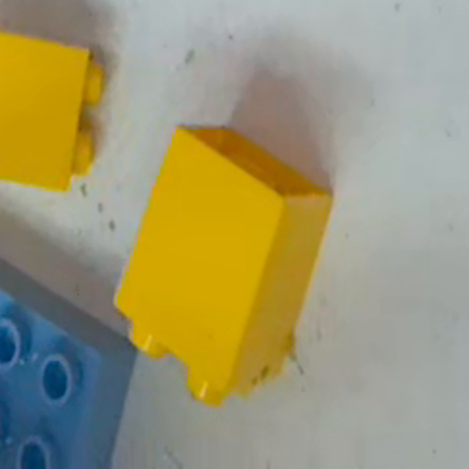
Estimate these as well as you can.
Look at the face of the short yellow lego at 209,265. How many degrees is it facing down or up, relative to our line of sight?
down by 4°
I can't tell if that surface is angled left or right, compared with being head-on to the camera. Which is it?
left
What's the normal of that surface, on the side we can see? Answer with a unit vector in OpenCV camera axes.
[-0.42, 0.06, -0.90]
